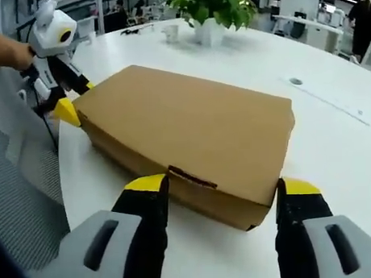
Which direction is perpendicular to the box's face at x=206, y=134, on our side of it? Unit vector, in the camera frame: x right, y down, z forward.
[-0.11, -0.69, -0.71]

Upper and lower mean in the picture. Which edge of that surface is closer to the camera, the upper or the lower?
the lower edge

